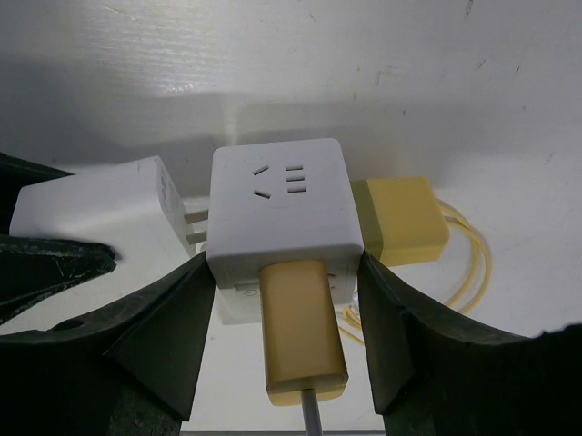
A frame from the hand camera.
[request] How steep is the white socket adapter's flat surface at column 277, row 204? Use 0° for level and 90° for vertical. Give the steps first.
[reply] Normal (right, down, forward): (-0.05, -0.57, -0.82)
Up: (0.03, 0.53, -0.85)
Result: 67 degrees
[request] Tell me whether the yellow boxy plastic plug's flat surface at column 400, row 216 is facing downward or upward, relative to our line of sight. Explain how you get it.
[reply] Normal (right, down, forward): (-0.05, -0.55, -0.84)
Result: Up
